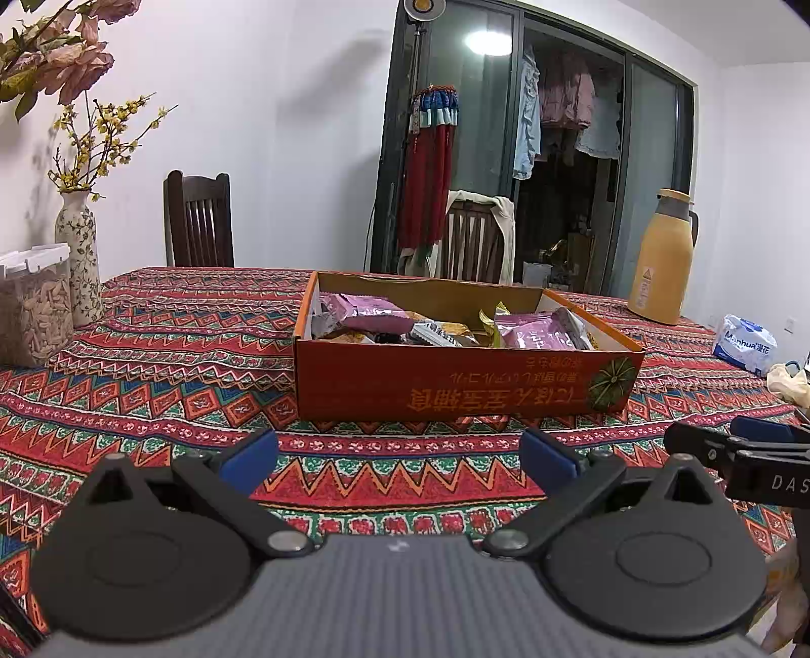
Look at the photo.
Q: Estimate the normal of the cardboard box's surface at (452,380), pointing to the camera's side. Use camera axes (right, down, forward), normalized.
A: x=0.15, y=0.42, z=-0.90
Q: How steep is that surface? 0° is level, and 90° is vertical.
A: 87°
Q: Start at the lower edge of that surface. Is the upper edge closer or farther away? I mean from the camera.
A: closer
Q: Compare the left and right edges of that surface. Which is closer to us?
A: the left edge
